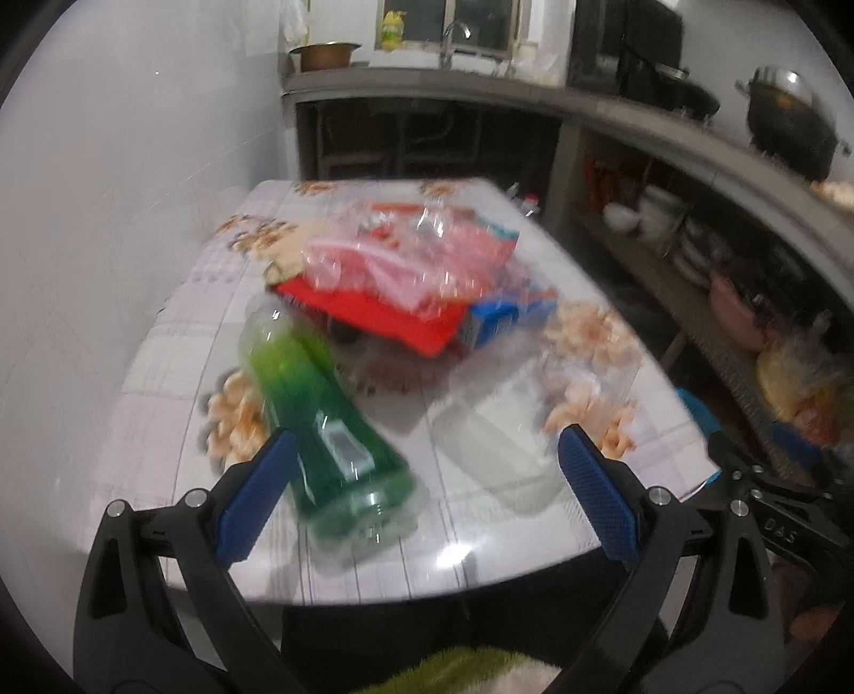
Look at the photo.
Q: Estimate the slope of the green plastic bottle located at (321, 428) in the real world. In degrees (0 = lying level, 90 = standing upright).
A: 2°
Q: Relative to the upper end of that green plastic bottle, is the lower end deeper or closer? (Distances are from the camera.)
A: Closer
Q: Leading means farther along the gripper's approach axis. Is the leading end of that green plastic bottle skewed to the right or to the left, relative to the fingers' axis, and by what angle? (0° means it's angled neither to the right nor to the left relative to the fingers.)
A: Left by 38°
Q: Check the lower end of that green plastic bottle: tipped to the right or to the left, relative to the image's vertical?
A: Right
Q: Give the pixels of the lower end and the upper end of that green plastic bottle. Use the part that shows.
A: (389, 543) and (266, 306)
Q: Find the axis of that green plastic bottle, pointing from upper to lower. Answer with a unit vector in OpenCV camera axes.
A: x=0.56, y=0.58, z=-0.59
